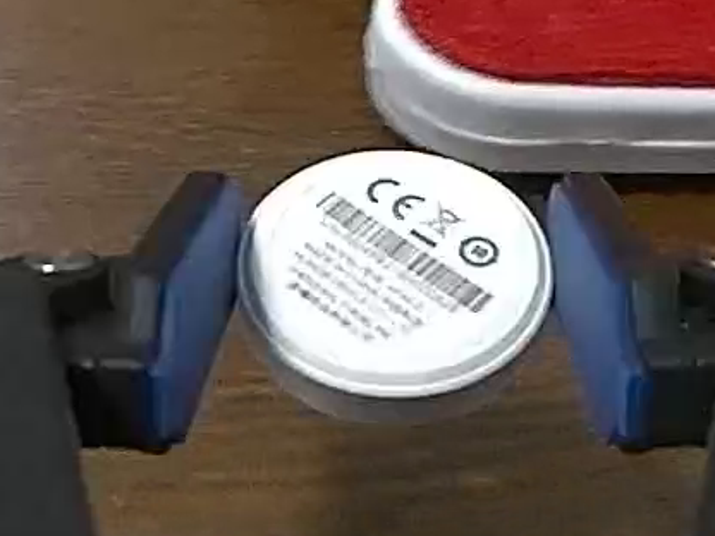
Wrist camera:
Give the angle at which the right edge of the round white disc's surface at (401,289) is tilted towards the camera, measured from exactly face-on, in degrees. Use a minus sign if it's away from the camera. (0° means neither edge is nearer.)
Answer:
-5
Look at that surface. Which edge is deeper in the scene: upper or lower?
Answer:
upper
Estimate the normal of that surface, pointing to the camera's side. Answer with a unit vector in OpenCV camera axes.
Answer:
[0.05, -0.60, -0.80]
